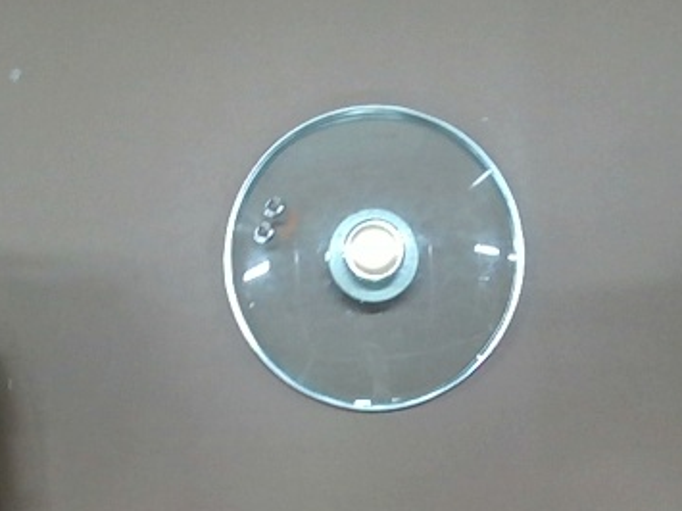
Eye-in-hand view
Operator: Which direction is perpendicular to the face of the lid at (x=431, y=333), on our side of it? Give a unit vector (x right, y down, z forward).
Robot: [0.00, -0.16, -0.99]
